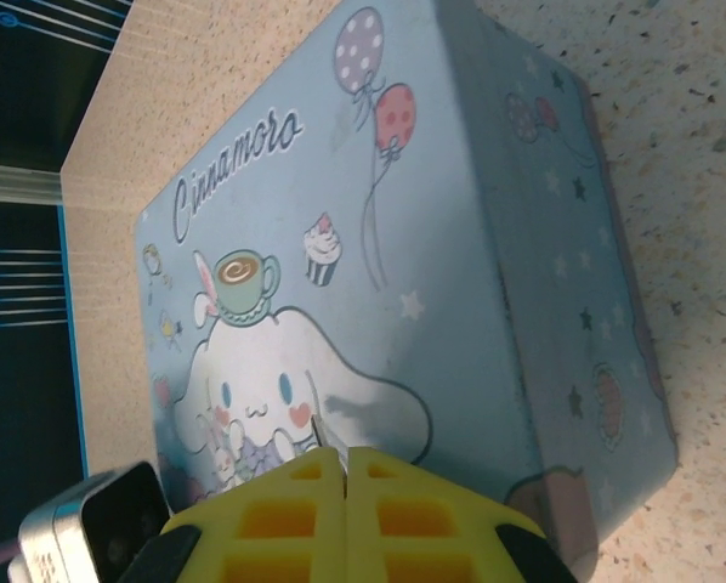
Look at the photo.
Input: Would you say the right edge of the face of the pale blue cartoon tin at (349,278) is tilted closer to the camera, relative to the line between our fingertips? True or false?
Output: true
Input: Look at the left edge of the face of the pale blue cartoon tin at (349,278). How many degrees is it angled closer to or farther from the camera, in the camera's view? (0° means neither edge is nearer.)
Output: 46° farther
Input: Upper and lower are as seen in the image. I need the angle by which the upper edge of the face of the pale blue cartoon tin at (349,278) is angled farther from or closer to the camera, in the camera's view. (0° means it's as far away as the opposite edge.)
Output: 1° farther
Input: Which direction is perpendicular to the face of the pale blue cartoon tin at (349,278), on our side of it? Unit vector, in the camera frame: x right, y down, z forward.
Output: x=-0.70, y=0.01, z=-0.72
